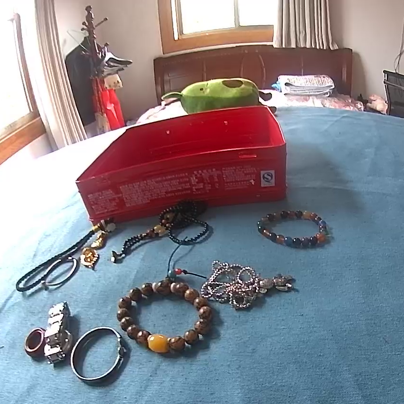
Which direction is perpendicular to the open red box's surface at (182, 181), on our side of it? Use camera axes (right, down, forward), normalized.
[-0.08, 0.47, -0.88]

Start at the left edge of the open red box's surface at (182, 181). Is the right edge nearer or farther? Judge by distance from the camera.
Nearer

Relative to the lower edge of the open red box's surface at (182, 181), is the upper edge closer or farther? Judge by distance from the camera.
Closer

